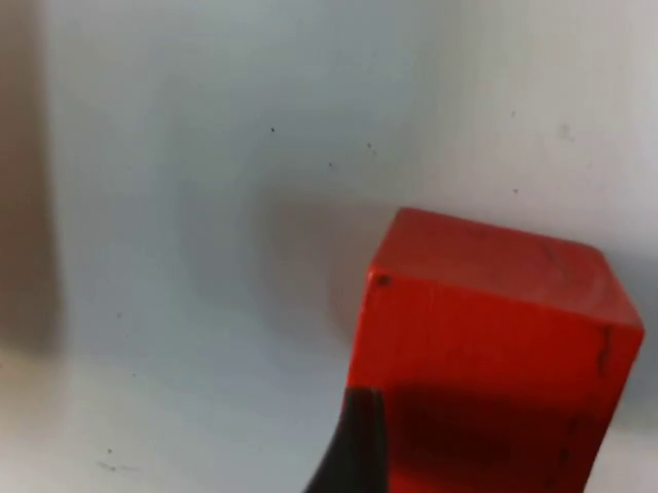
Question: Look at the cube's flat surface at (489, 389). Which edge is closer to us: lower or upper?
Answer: upper

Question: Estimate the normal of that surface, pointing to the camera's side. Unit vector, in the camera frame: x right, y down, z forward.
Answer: (-0.22, 0.22, -0.95)

